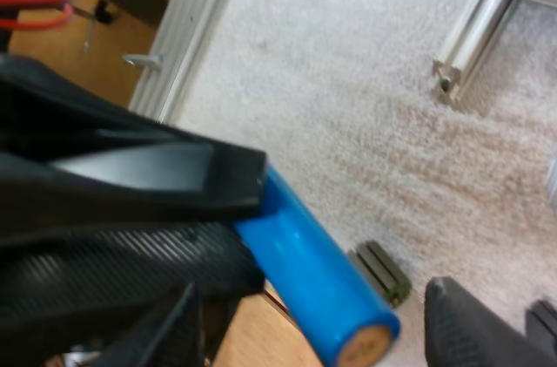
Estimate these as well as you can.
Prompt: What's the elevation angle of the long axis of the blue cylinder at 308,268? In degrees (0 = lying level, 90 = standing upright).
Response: 6°.

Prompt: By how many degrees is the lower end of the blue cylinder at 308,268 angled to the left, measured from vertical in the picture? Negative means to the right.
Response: -32

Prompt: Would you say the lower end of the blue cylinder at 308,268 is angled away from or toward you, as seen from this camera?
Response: Toward.

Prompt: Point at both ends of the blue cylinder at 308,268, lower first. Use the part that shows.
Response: 368,365 and 252,180

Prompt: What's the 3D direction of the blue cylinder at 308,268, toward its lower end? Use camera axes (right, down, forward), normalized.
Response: (0.42, 0.62, -0.66)

